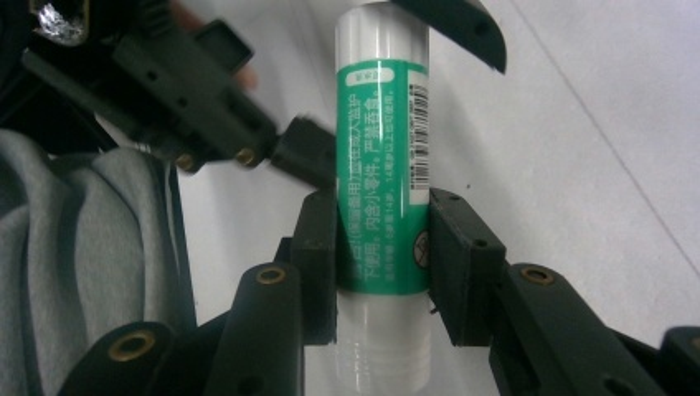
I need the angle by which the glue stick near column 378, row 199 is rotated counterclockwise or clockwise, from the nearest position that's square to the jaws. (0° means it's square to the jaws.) CCW by 1 deg.
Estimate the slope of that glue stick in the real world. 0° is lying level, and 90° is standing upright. 17 deg.
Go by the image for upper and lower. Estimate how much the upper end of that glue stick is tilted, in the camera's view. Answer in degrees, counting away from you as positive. -8
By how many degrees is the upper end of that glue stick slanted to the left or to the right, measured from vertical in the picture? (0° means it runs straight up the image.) 0 deg.
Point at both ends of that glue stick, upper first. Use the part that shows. column 378, row 3 and column 379, row 395
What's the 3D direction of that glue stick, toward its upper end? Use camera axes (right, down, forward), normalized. (-0.01, -0.99, -0.10)
